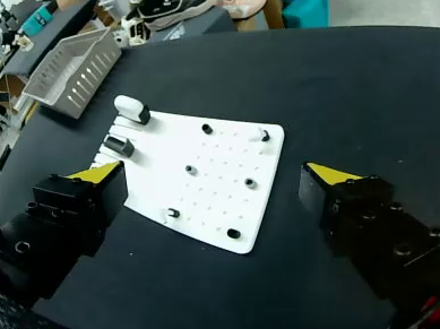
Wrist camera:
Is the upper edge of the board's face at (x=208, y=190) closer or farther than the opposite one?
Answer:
farther
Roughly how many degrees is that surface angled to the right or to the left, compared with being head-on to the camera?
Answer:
25° left
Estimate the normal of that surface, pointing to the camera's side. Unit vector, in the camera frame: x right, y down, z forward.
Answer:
x=-0.37, y=-0.35, z=-0.86
